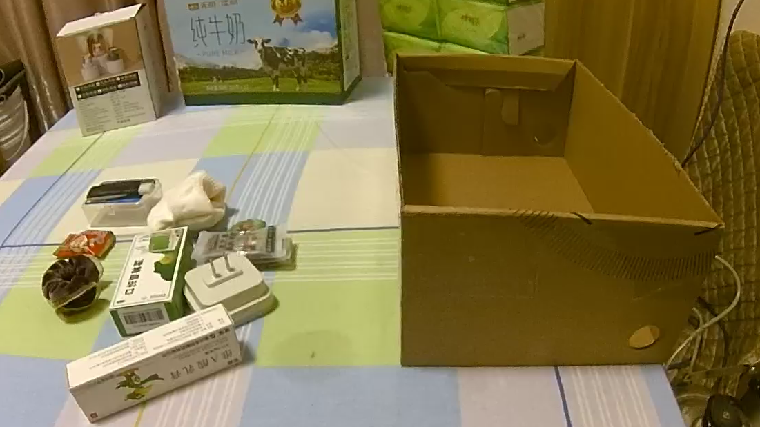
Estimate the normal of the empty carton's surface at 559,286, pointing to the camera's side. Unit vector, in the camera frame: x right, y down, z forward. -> [-0.02, 0.53, -0.85]
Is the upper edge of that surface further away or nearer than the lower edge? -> nearer
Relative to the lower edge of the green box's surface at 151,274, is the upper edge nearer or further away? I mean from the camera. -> further away
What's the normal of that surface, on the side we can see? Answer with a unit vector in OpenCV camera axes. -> [-0.01, -0.86, -0.51]
